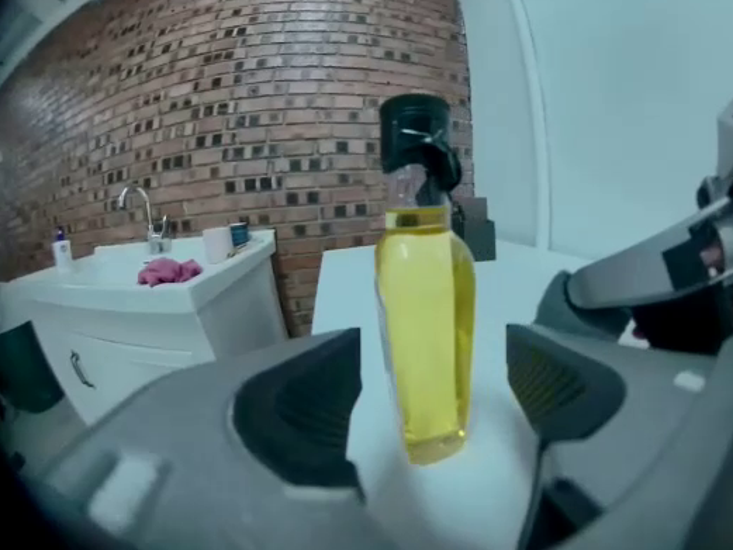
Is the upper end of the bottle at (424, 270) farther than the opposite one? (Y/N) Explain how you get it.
Ends: upper (419, 94); lower (432, 463)
Axis, lower to upper (right, down, forward): (-0.06, -0.98, -0.19)
Result: N
